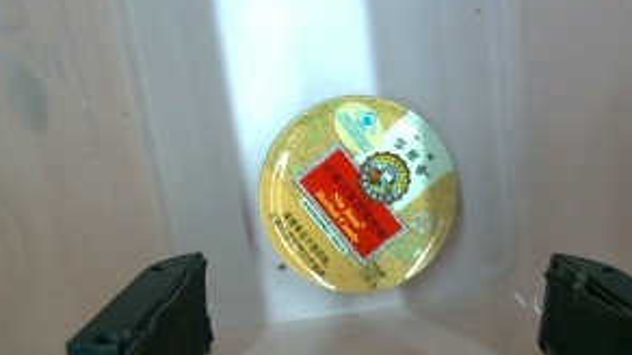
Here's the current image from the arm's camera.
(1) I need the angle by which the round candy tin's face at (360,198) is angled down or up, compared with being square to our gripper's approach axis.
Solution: Up by 7 degrees.
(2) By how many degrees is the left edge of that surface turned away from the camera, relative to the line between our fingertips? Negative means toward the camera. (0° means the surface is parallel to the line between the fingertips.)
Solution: -1
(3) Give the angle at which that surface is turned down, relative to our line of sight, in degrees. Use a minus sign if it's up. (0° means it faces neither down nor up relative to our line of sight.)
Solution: 5
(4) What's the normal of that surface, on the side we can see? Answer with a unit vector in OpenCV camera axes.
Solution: [-0.01, 0.04, -1.00]
